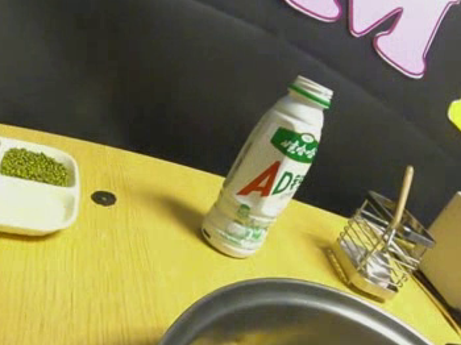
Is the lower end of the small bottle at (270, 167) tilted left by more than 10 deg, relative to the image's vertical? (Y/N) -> Y
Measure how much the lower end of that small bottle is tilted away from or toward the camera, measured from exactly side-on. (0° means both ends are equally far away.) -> Away by 7 deg
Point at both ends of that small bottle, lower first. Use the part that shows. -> (220, 250) and (317, 83)
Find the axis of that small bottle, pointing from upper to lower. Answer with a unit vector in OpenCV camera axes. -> (-0.44, 0.88, 0.17)
